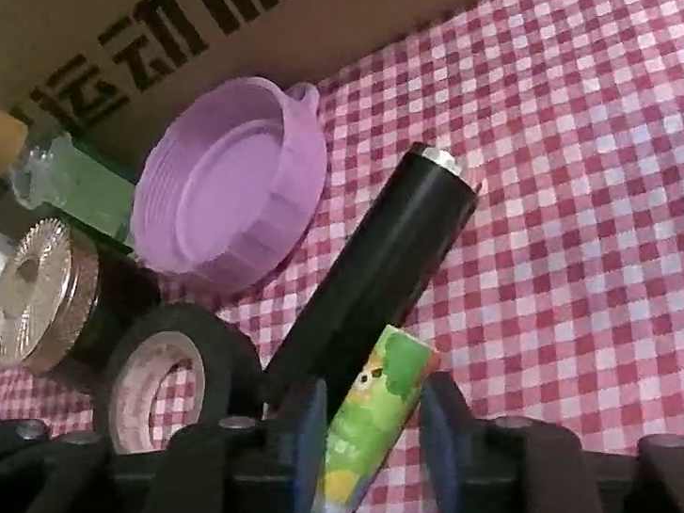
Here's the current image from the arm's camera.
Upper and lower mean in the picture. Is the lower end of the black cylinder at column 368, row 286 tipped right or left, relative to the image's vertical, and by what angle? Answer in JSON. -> {"direction": "left", "degrees": 38}
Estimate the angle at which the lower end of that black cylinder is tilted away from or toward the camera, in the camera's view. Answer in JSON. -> {"direction": "away", "degrees": 4}
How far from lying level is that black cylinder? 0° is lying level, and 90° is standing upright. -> 1°.
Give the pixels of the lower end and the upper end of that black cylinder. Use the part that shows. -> column 274, row 407 and column 462, row 164
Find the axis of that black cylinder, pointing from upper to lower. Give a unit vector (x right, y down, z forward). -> x=-0.61, y=0.79, z=0.05
